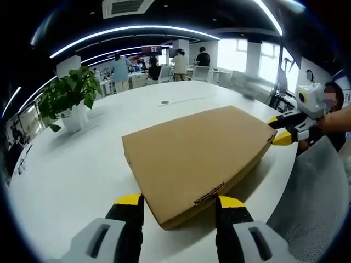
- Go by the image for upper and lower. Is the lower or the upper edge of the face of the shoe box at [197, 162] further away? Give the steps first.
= Normal (right, down, forward): (-0.02, -0.82, -0.57)
Result: The upper edge
